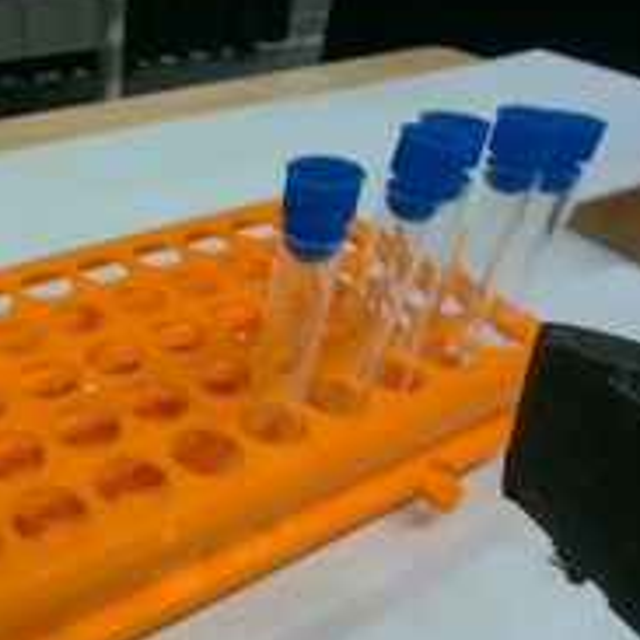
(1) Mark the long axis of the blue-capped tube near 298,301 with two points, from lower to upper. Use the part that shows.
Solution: 266,441 and 330,157
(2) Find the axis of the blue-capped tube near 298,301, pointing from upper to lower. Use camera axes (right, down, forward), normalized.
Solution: x=-0.18, y=0.74, z=0.65
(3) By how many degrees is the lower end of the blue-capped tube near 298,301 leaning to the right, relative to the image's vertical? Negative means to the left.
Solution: -13
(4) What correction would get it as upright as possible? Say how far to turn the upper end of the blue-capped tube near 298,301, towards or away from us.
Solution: turn it away from us by 7 degrees
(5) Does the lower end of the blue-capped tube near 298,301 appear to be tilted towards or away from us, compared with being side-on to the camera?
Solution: away
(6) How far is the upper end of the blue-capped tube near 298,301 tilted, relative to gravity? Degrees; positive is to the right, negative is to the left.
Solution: 0
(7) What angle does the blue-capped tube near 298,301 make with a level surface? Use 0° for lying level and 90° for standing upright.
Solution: 83 degrees
